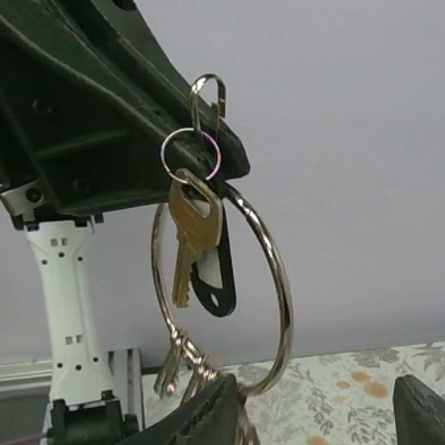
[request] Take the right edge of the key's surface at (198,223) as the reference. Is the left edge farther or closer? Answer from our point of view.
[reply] Farther.
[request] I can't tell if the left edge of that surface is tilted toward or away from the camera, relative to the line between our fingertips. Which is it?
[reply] Away.
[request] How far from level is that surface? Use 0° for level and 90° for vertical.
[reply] 86 degrees.
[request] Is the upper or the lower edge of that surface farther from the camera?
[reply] Lower.
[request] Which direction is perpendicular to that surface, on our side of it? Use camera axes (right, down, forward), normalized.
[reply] x=-0.75, y=0.16, z=-0.64
